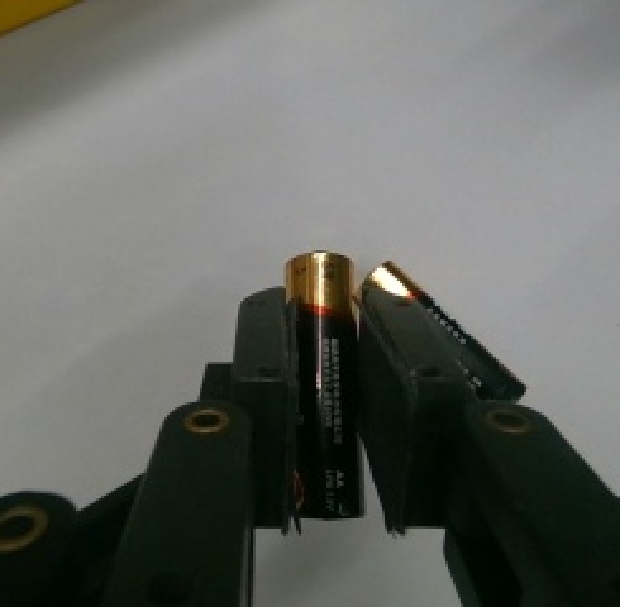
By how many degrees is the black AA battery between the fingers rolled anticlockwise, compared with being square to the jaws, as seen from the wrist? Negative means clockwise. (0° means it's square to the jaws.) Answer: 1
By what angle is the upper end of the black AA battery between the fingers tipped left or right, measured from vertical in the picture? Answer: Left by 3 degrees
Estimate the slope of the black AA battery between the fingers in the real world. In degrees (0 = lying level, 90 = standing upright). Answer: 7 degrees
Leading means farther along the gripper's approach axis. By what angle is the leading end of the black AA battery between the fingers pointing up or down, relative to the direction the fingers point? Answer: Up by 53 degrees
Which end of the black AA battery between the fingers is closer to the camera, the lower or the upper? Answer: Lower
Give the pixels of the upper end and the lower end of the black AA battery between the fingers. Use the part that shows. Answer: (321, 251) and (333, 517)
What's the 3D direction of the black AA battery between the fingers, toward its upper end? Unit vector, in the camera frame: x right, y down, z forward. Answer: x=-0.04, y=-0.94, z=0.34
